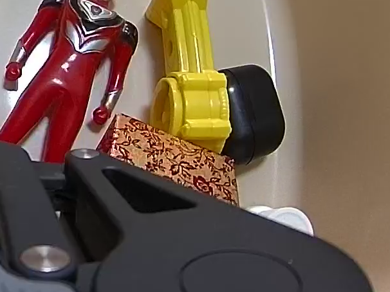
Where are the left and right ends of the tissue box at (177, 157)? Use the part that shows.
(107, 126) and (245, 187)
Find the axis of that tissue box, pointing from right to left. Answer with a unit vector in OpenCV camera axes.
x=-0.89, y=-0.40, z=-0.21
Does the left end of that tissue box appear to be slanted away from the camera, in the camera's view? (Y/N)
N
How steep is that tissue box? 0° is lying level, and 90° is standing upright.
6 degrees
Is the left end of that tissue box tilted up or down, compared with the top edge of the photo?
Up
